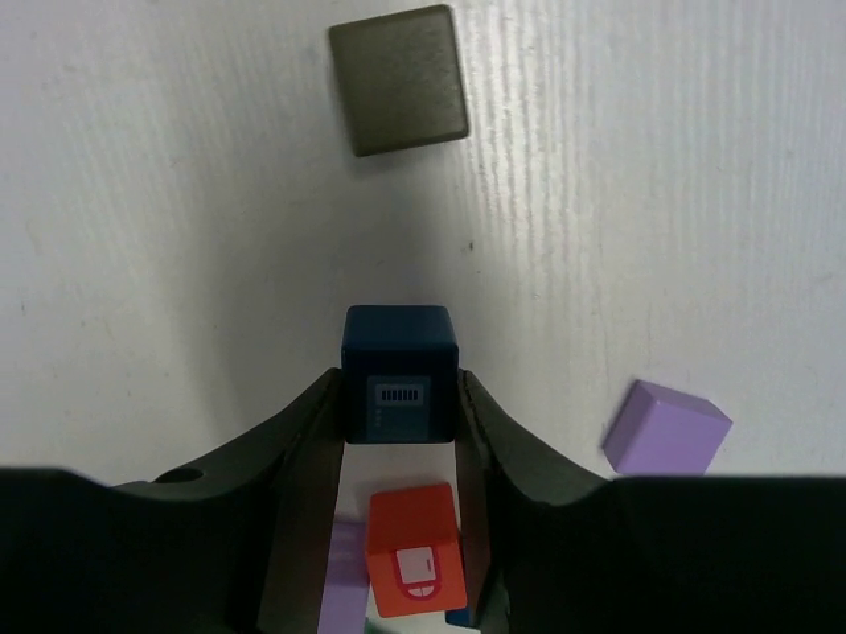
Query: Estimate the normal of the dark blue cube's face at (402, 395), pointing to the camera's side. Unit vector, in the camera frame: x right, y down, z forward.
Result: x=0.07, y=0.29, z=-0.95
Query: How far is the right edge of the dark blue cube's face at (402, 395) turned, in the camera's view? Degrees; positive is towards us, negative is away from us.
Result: -2
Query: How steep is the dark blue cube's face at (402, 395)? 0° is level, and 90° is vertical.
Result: 3 deg.
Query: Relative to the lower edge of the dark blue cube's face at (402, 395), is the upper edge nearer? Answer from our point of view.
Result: Yep.
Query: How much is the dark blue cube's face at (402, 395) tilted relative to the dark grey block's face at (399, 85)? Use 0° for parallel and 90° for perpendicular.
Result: 4 deg.
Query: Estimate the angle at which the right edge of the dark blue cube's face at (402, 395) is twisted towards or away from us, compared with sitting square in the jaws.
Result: Away by 4 deg.
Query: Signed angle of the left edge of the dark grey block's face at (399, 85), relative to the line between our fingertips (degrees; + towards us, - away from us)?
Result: 1
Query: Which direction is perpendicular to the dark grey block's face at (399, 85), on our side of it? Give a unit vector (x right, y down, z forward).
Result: x=0.01, y=0.31, z=-0.95
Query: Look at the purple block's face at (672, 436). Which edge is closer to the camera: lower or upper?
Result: Upper.
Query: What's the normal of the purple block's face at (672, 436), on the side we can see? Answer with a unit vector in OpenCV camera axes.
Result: x=0.00, y=0.29, z=-0.96
